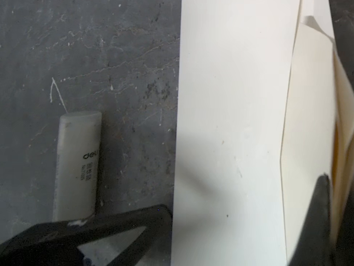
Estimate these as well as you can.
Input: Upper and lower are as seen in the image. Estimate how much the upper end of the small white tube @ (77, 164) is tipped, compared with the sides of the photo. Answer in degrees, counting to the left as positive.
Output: -7
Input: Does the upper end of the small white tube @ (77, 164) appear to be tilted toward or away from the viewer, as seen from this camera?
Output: toward
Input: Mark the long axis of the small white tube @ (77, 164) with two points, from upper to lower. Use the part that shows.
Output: (83, 111) and (70, 222)
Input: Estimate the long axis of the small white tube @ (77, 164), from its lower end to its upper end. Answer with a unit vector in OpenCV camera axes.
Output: x=0.01, y=-0.97, z=-0.24
